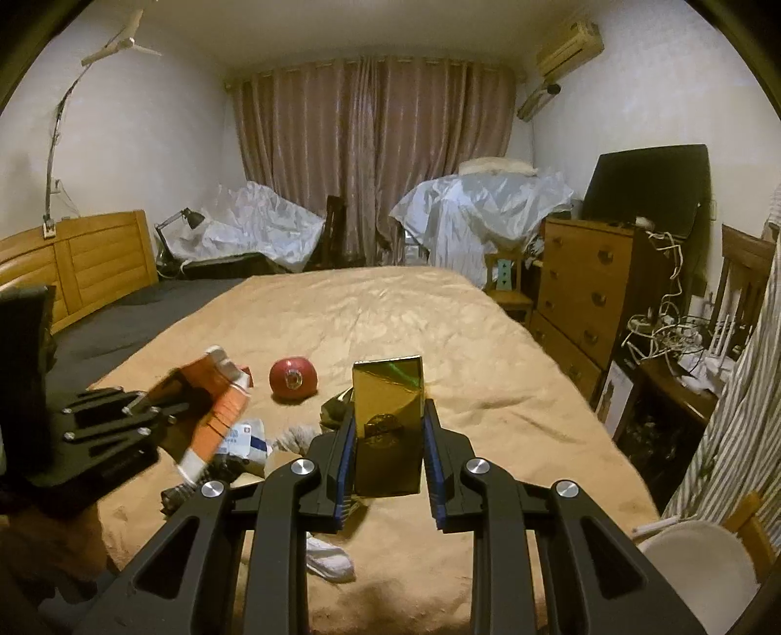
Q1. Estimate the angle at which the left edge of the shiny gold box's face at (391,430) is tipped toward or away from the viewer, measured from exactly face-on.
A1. toward by 2 degrees

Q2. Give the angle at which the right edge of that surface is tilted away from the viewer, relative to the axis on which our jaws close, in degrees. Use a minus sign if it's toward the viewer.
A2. 1

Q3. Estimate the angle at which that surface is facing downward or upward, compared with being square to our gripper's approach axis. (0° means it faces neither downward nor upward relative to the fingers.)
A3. up by 27 degrees

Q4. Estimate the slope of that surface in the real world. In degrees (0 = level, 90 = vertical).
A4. 55 degrees

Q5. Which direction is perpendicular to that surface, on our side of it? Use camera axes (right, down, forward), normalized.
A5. x=0.03, y=-0.25, z=-0.97

